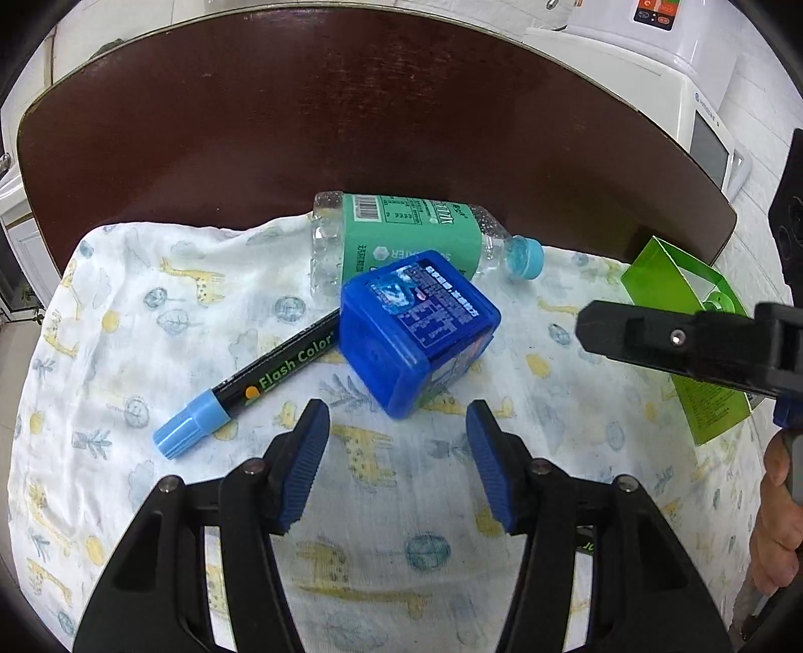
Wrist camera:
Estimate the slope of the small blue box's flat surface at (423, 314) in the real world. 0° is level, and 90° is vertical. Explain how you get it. Normal (right, down, forward): x=0.17, y=-0.57, z=-0.80
Up: x=0.19, y=-0.60, z=-0.78
Result: 3°
